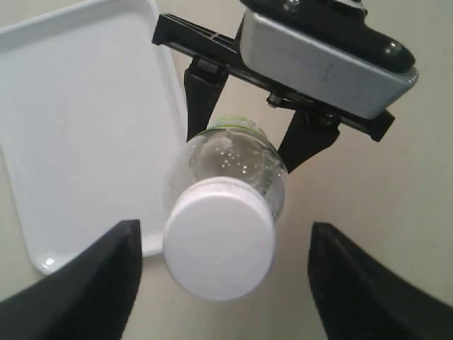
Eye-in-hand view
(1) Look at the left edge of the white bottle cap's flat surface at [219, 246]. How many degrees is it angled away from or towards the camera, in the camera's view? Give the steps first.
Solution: Normal (right, down, forward): (-0.06, 0.02, -1.00)
Result: 5 degrees away.
